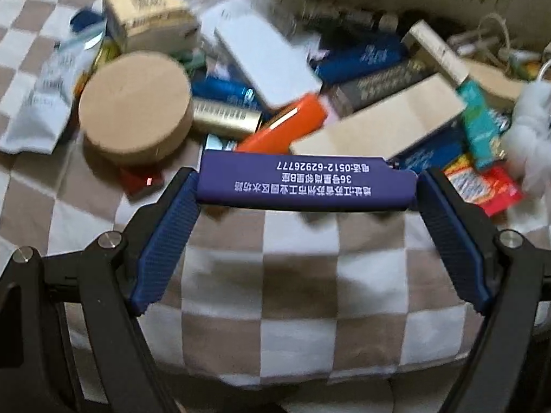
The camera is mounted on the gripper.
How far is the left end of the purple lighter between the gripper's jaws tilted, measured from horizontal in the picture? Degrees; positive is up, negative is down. 2
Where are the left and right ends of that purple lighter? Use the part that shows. <196, 176> and <417, 185>
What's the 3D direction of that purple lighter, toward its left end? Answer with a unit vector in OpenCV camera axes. (-1.00, -0.06, 0.04)
